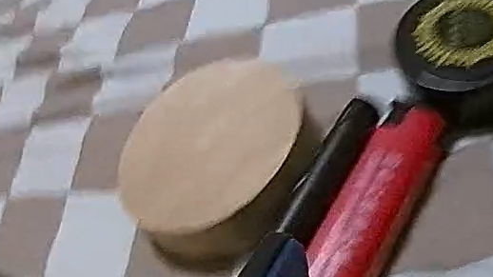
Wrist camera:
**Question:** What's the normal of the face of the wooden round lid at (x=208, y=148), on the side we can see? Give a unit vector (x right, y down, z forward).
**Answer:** (-0.43, -0.61, -0.67)

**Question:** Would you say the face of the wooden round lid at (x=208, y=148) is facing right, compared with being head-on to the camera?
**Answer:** No

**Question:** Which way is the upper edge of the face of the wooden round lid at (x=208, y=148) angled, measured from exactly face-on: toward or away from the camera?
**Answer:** Away from the camera

